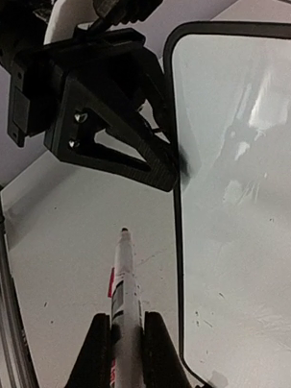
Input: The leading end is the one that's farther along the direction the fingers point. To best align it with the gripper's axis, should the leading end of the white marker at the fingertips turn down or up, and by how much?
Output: turn it 6 degrees up
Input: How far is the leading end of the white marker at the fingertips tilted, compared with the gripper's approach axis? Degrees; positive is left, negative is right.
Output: 1
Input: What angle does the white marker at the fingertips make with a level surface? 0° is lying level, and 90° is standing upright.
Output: 24 degrees
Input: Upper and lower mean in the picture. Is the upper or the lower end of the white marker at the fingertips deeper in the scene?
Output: upper
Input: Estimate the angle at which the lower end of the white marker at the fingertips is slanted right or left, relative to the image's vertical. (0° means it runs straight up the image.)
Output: 1 degree right
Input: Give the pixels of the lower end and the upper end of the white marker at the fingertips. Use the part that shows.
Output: (128, 387) and (125, 229)
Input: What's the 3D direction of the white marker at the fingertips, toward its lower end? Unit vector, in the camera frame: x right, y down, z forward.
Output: x=0.06, y=0.44, z=-0.89
